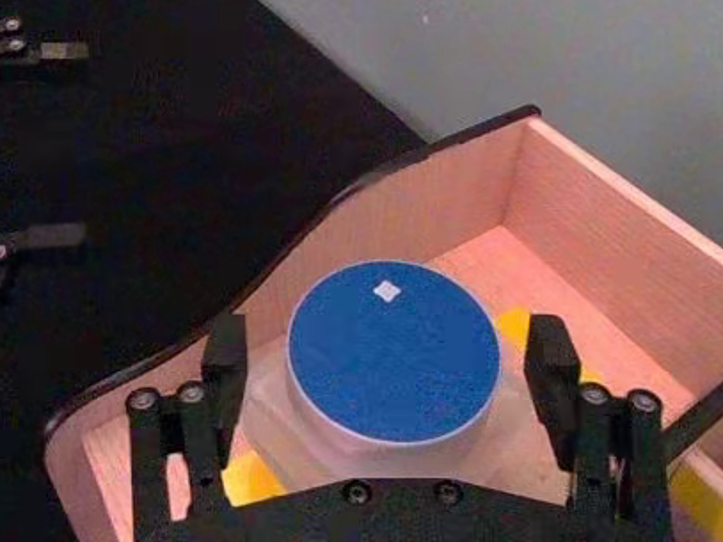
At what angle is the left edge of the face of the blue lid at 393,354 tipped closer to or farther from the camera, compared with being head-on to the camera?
5 degrees closer to the camera
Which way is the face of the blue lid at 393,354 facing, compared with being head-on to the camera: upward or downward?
upward
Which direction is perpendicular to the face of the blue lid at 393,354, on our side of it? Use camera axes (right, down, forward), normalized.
[0.04, -0.66, -0.75]
